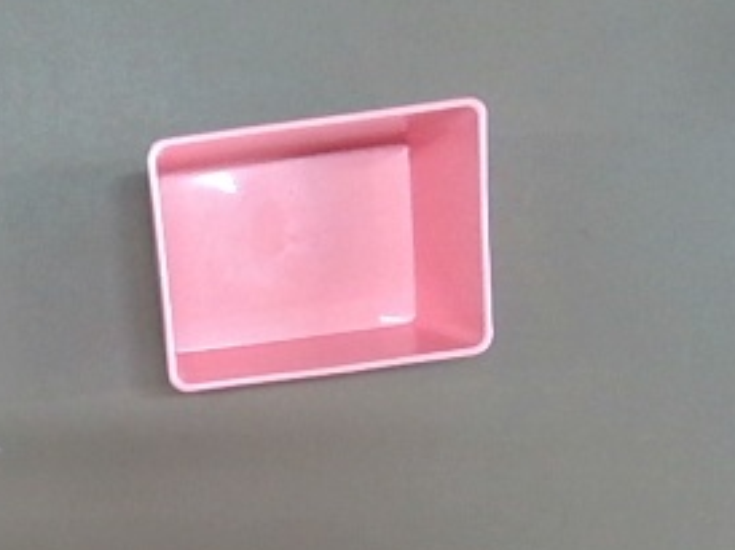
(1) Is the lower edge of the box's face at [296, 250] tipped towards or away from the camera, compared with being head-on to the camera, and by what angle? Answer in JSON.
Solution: {"direction": "away", "degrees": 1}
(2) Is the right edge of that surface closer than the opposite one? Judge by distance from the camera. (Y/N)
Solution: N
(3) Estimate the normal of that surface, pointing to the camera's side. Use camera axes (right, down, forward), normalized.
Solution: [0.31, 0.04, -0.95]
